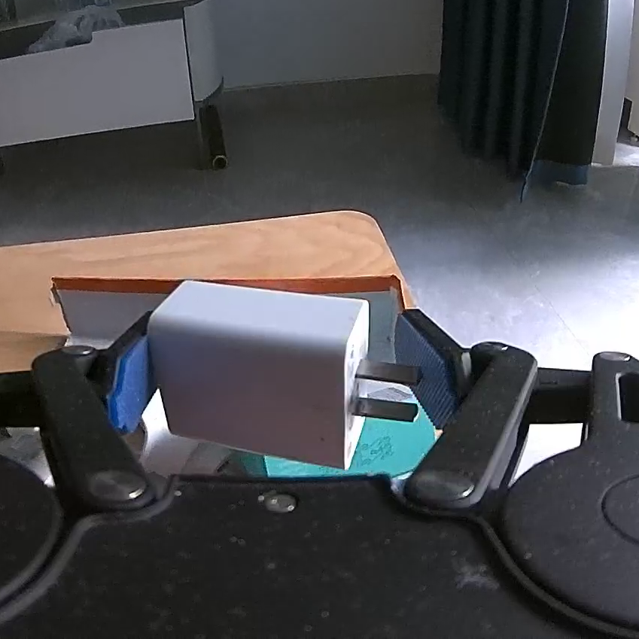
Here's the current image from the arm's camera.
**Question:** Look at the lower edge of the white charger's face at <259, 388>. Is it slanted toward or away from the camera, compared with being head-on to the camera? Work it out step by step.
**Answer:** Normal (right, down, forward): (-0.22, 0.53, -0.82)
Result: away

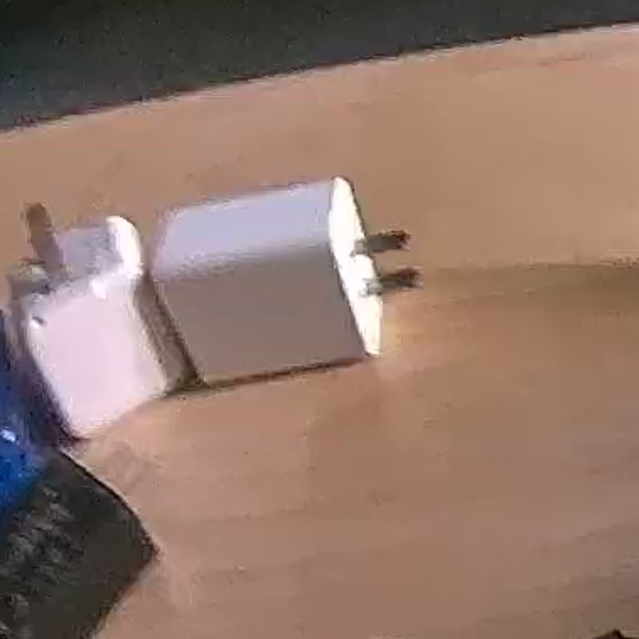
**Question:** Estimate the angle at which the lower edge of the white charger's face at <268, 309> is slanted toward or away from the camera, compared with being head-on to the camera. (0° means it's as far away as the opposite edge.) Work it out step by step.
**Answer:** Normal (right, down, forward): (-0.13, 0.63, -0.76)
Result: away by 39 degrees

